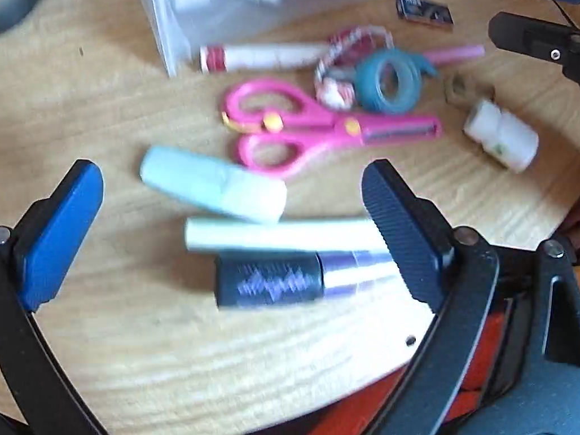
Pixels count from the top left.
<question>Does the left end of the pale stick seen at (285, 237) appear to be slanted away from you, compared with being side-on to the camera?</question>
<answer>no</answer>
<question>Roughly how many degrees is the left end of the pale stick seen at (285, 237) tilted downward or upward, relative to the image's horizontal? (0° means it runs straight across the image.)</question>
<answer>downward by 1°</answer>
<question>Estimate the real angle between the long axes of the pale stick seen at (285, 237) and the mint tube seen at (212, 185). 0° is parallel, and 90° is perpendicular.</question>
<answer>15°</answer>
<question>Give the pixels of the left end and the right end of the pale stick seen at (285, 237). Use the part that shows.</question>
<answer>(184, 234) and (387, 231)</answer>
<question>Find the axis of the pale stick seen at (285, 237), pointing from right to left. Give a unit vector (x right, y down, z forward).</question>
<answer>[-0.99, -0.01, -0.16]</answer>
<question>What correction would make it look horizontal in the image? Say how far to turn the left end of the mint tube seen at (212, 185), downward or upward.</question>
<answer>turn it downward by 17°</answer>
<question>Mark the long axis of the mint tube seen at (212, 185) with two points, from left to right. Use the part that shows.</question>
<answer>(141, 160) and (285, 206)</answer>
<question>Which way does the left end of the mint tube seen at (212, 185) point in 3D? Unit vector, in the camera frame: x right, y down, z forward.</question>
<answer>[-0.96, -0.26, -0.11]</answer>
